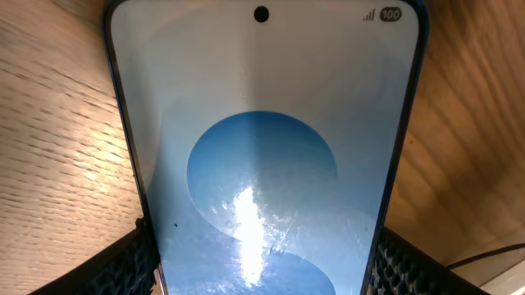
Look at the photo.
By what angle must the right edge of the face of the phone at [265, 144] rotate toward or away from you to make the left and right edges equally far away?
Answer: Turn it away from me by 1°.
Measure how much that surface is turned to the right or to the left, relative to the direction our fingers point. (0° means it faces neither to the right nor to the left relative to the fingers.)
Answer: To the left by 1°.
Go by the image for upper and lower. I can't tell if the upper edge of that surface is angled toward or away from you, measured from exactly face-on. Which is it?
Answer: Toward me.
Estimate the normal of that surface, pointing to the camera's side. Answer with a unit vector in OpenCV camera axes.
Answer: [-0.02, 0.36, -0.93]
